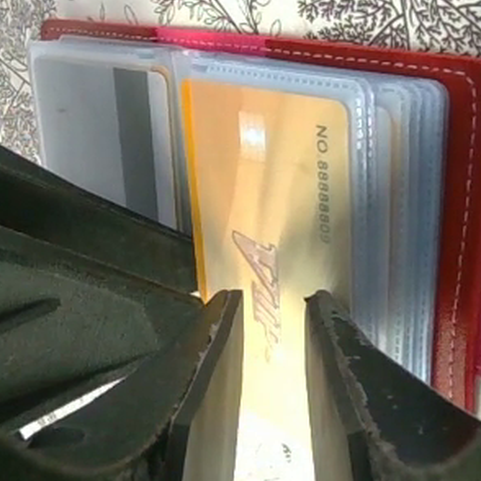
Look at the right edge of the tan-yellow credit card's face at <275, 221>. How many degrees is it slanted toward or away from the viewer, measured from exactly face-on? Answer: 48° toward the viewer
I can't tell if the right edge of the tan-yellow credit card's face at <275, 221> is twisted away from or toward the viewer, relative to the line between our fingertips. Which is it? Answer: Toward the viewer
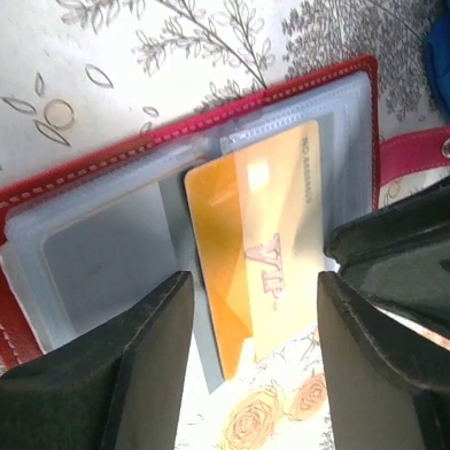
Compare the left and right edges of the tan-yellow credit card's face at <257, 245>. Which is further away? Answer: The right edge
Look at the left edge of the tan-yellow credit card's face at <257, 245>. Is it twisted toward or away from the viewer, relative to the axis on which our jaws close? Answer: Toward the viewer
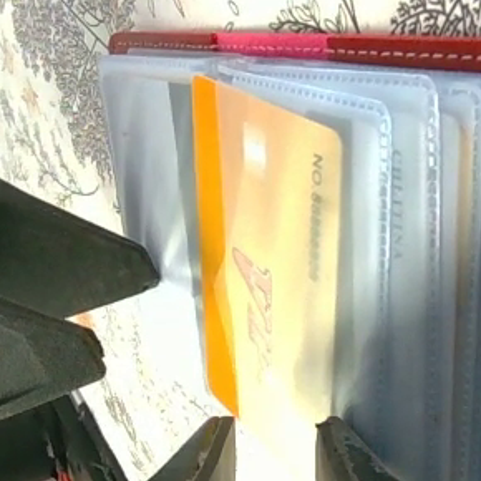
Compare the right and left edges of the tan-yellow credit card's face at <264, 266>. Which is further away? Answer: The left edge
